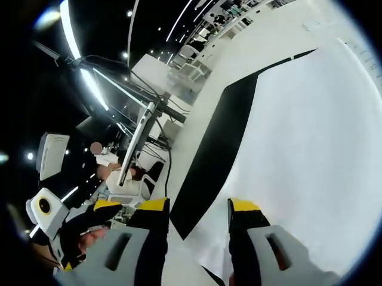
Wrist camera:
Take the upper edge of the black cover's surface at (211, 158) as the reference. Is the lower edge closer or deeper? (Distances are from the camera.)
closer
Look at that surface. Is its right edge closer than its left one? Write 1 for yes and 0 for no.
1
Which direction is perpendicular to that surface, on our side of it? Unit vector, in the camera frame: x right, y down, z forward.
[-0.81, -0.46, -0.36]
